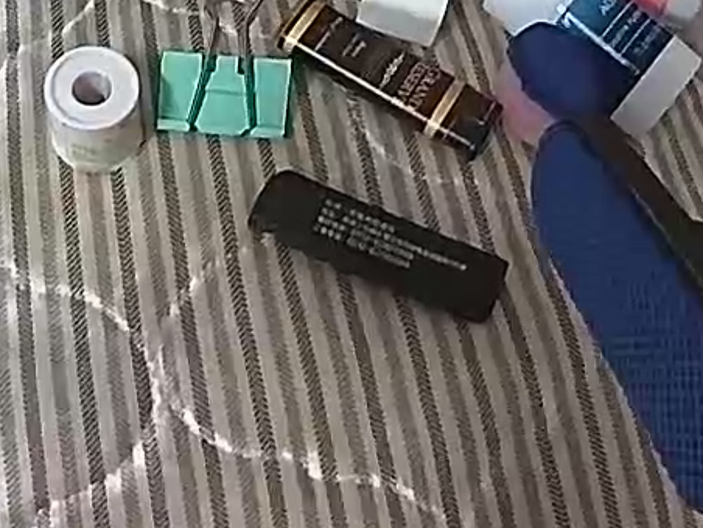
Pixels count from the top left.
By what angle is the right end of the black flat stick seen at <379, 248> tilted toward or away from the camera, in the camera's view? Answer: Away from the camera by 3°.
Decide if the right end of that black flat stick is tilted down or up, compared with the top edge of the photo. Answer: Down.
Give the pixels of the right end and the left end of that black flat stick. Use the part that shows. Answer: <503, 298> and <256, 194>
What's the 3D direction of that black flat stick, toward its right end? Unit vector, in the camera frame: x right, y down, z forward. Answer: [0.91, 0.41, 0.03]
